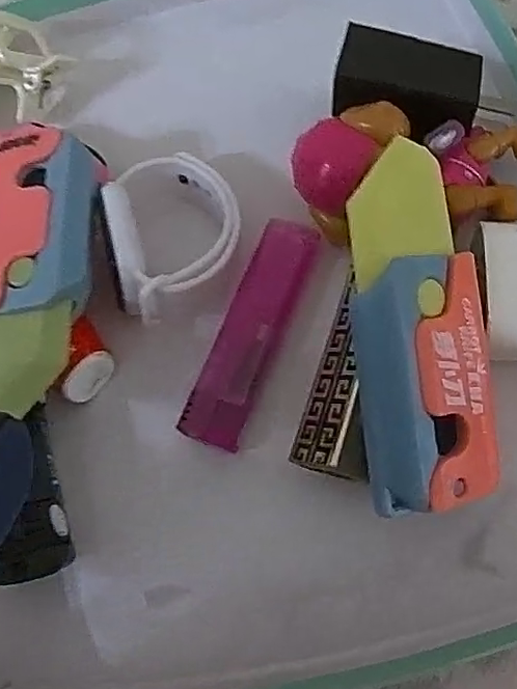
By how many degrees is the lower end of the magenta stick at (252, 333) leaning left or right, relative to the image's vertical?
24° left
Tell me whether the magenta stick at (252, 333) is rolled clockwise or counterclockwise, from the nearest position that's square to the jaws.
Clockwise
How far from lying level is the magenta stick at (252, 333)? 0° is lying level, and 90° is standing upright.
1°
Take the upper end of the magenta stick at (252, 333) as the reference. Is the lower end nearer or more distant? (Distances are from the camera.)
Nearer
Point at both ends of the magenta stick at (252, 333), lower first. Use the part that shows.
(202, 443) and (301, 222)
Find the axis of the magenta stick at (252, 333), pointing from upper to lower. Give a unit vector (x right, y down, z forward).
(-0.39, 0.88, -0.25)
